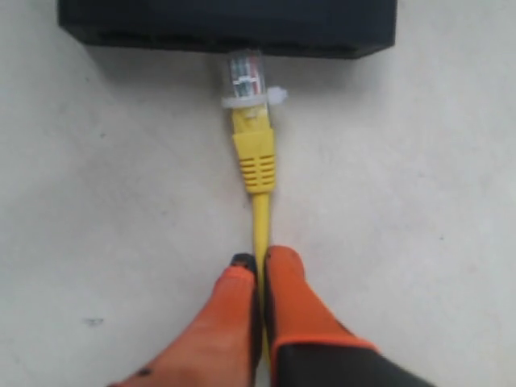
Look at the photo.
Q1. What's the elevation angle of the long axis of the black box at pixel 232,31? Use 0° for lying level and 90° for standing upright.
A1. 4°

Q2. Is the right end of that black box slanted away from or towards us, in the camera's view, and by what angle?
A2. away from us by 5°

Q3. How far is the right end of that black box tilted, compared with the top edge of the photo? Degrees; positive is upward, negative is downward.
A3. -1

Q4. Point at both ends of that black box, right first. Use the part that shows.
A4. 395,33 and 60,27

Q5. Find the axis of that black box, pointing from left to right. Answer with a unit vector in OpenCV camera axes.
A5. (0.99, -0.04, 0.13)

